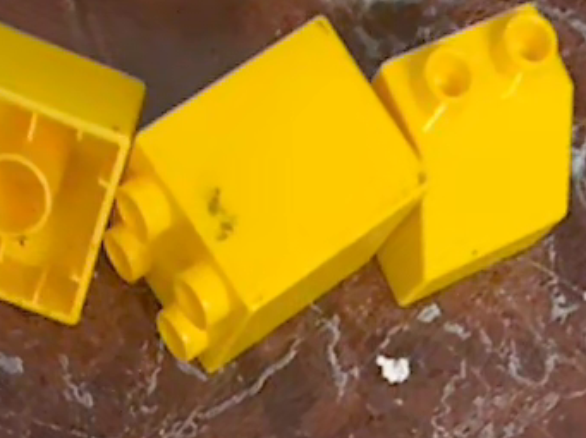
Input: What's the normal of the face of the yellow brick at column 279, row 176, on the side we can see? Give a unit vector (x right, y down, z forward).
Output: x=0.29, y=-0.38, z=-0.88
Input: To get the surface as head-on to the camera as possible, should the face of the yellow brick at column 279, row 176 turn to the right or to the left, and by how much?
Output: Turn it 18 degrees left
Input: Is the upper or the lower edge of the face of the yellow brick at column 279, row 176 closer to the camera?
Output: Lower
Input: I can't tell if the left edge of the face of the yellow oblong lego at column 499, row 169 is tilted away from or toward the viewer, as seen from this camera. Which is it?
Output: Toward
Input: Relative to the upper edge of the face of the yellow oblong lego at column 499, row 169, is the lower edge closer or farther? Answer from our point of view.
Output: Farther
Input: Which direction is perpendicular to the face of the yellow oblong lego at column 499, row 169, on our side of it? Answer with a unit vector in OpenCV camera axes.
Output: x=0.51, y=0.28, z=-0.82
